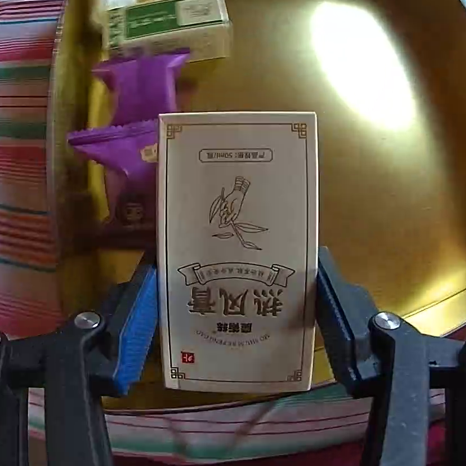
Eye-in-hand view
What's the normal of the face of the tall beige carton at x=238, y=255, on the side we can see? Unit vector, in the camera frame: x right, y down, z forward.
[-0.03, 0.03, -1.00]

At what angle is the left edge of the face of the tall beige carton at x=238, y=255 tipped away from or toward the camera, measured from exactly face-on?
1 deg away from the camera

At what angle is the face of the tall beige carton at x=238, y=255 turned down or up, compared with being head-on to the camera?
5 deg down

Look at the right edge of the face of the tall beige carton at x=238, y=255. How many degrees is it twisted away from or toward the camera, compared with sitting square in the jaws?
2 deg toward the camera

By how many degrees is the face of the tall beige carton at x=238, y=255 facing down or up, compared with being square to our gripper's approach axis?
25 deg up

